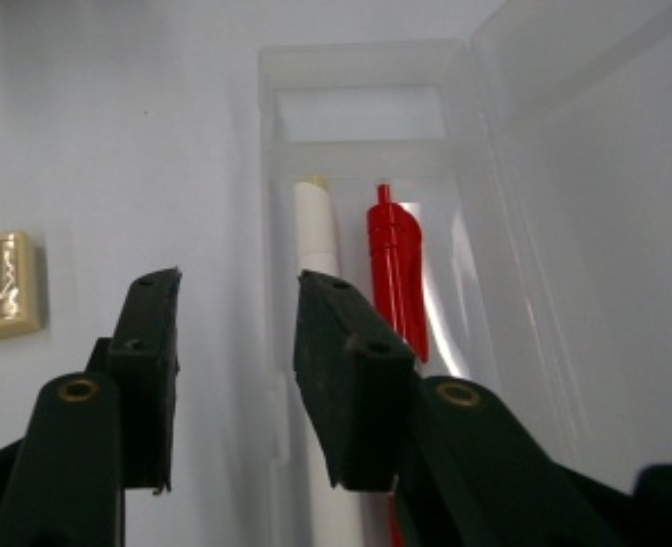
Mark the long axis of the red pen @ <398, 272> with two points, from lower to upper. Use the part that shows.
<416, 362> and <380, 183>
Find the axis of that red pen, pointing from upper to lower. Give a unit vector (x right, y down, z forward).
(0.13, 0.92, -0.37)
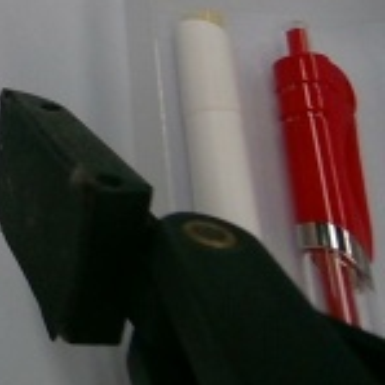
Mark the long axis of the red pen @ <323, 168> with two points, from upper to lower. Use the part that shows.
<304, 26> and <346, 323>
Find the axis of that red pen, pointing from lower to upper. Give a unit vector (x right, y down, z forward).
(0.01, -0.96, 0.27)
